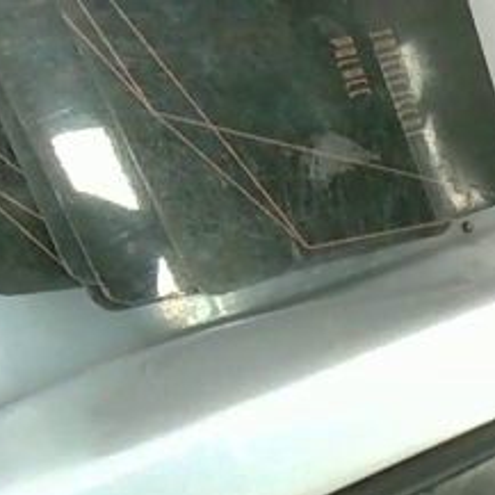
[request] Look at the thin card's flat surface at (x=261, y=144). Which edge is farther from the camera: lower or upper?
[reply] upper
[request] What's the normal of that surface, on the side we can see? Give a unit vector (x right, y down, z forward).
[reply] x=0.11, y=-0.07, z=-0.99
